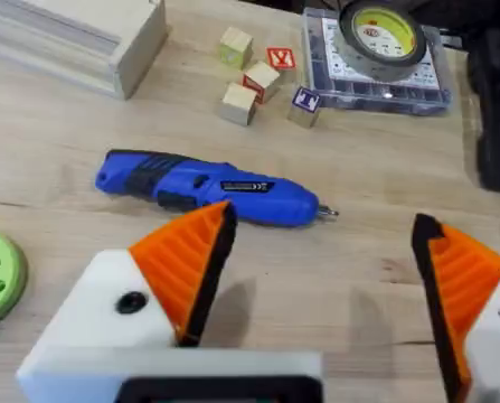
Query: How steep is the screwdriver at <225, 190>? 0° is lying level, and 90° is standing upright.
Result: 2 degrees
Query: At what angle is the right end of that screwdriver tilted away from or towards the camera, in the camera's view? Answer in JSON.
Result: {"direction": "towards", "degrees": 4}
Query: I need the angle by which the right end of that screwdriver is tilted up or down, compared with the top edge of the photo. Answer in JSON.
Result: {"direction": "down", "degrees": 12}
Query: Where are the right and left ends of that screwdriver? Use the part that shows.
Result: <337, 215> and <98, 163>
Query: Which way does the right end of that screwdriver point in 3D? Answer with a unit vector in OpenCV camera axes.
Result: x=0.98, y=0.21, z=-0.01
